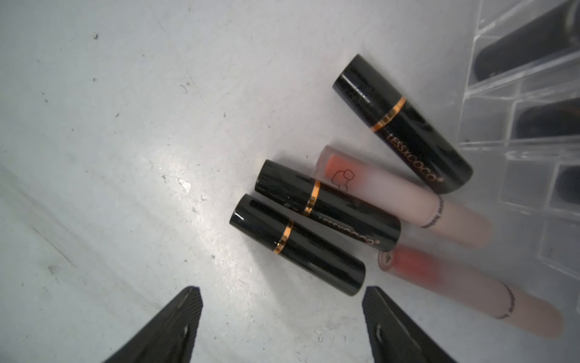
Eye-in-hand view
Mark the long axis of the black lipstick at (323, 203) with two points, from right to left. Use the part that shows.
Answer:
(397, 239) and (259, 173)
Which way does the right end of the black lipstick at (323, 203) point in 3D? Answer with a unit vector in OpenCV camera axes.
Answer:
(0.91, 0.41, 0.01)
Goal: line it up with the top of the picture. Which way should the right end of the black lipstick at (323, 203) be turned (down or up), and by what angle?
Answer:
Turn it 26° up
